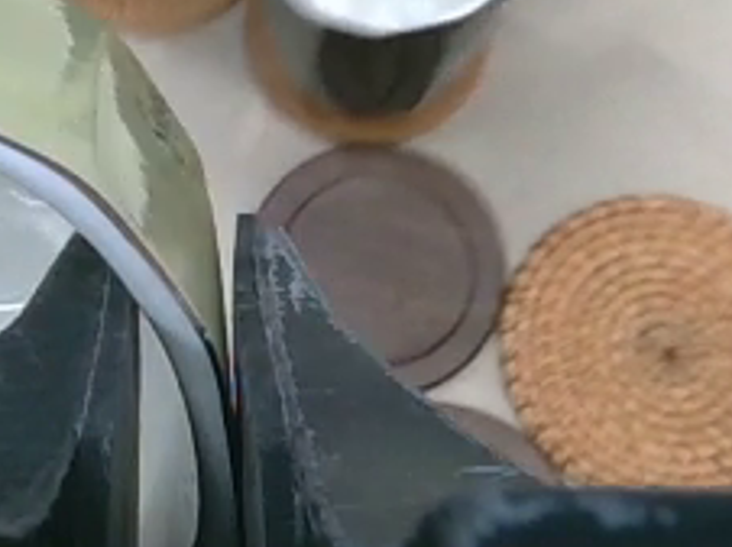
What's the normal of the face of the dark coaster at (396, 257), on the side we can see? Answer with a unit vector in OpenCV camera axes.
(0.03, -0.21, -0.98)

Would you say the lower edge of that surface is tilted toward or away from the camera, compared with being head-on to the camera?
toward

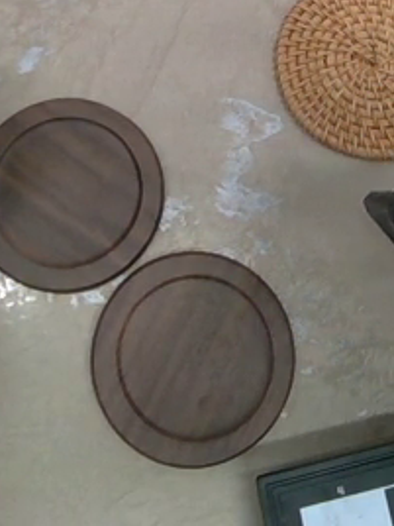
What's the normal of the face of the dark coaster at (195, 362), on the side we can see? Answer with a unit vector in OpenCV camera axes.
(0.06, -0.07, -1.00)

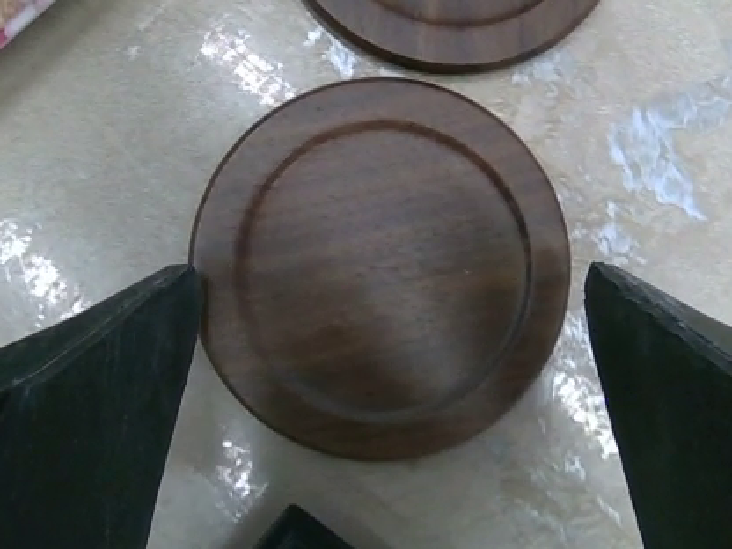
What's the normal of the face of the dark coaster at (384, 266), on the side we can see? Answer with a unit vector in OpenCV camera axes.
(0.03, 0.05, -1.00)

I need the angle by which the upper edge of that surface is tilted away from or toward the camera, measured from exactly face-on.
toward by 2 degrees

